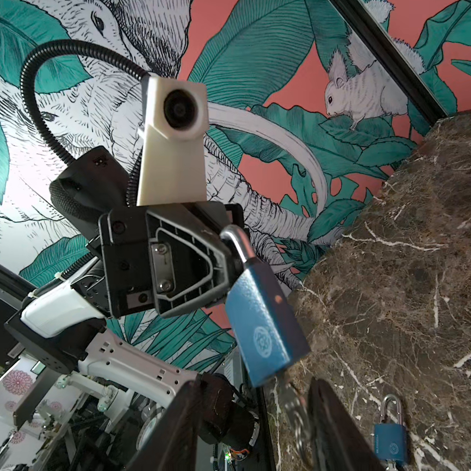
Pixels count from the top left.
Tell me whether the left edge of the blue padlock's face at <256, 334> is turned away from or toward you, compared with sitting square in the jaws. Away.
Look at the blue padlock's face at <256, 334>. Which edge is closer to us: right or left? Right.
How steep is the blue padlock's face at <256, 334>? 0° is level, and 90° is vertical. 44°.
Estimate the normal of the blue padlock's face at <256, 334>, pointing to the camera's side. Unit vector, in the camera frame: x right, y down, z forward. (-0.77, -0.01, -0.63)
